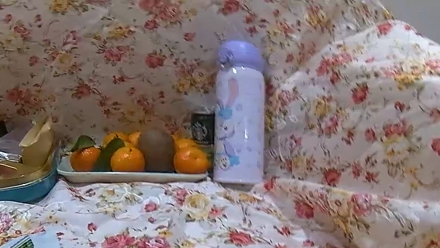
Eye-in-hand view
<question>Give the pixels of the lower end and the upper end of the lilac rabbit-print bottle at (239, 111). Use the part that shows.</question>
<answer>(238, 183) and (238, 40)</answer>
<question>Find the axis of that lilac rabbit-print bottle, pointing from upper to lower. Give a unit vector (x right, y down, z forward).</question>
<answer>(-0.02, 0.98, -0.18)</answer>
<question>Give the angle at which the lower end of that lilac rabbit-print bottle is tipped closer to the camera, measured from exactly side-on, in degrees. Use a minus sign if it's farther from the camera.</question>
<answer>14</answer>
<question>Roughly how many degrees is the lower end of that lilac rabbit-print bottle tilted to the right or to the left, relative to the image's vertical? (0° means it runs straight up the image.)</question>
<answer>0°</answer>
